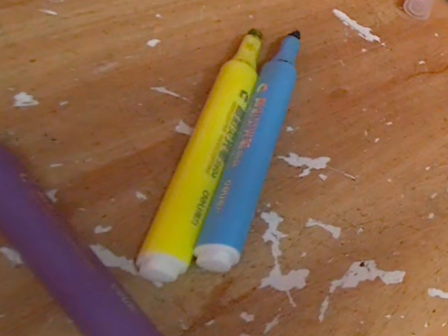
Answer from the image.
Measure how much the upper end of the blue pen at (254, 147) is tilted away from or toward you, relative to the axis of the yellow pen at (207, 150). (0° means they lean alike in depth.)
0°
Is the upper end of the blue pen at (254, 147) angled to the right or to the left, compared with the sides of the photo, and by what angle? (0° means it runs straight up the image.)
19° right
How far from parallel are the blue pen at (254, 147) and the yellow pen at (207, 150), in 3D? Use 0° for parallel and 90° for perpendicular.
0°
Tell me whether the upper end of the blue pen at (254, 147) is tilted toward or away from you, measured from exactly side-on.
Away
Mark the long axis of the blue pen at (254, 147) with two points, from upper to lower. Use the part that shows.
(295, 31) and (211, 270)
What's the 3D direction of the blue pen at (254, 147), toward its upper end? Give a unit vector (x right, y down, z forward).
(0.27, -0.82, 0.50)
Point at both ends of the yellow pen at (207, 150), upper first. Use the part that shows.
(256, 30) and (154, 281)
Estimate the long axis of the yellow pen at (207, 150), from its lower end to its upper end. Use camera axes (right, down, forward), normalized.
(0.27, -0.83, 0.49)
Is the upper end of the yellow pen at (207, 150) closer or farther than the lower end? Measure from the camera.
Farther
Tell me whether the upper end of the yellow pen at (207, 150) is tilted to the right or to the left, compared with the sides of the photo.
Right
